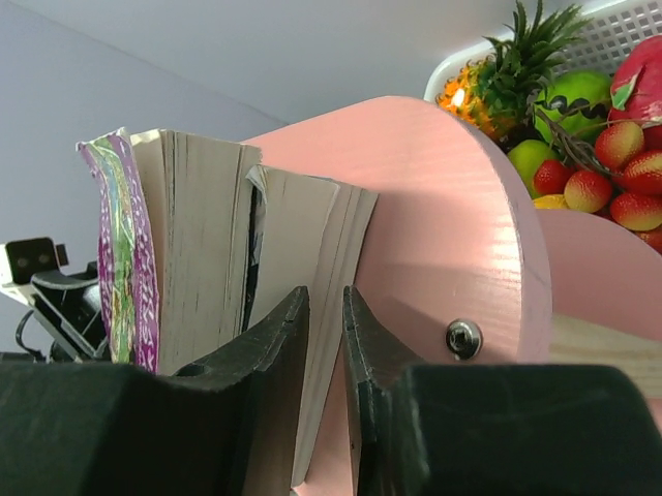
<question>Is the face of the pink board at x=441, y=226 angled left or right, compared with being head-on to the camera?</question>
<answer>left</answer>
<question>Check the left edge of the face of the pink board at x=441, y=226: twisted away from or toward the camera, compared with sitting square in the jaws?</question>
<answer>away from the camera</answer>
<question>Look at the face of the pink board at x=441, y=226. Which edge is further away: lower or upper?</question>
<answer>the upper edge</answer>
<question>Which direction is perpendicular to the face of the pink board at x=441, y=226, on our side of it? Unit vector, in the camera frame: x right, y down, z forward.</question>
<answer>(-0.80, -0.20, -0.57)</answer>
